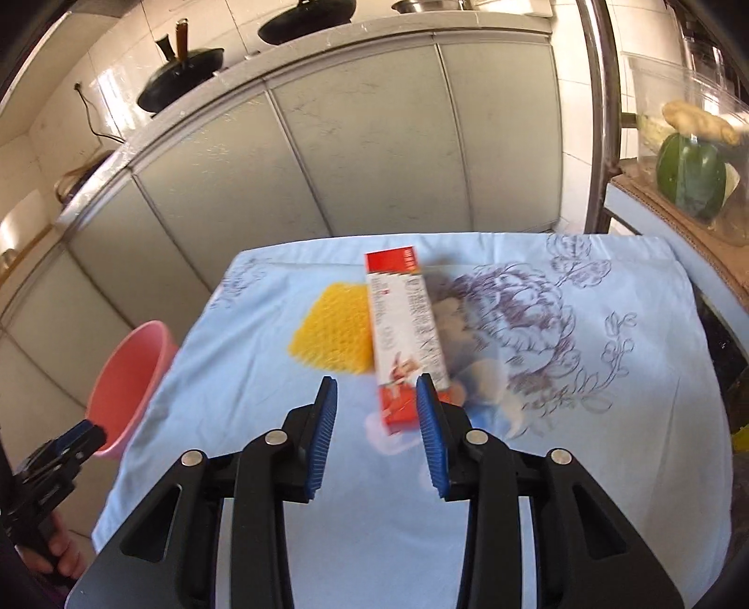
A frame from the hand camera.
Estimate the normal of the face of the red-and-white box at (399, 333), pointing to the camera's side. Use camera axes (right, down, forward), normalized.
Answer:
(-0.15, -0.61, -0.78)
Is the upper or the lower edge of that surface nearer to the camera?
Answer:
The lower edge.
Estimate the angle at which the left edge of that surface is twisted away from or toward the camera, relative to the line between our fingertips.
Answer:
9 degrees away from the camera.
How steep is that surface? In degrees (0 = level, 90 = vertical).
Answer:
8 degrees.
